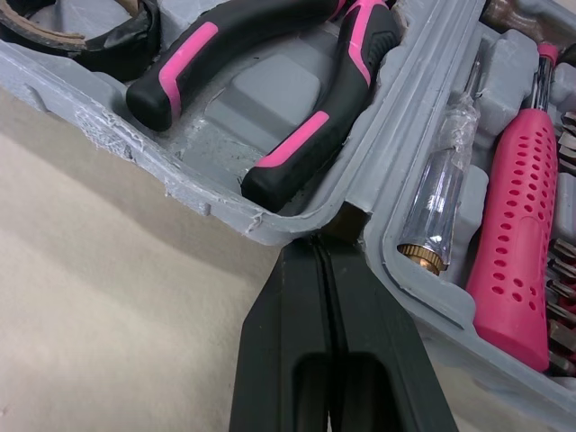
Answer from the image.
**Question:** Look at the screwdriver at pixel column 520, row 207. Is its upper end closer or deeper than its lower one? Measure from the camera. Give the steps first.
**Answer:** Ends: upper column 546, row 43; lower column 495, row 358
Axis, lower to upper (right, down, forward): x=0.45, y=-0.74, z=0.50
Result: deeper

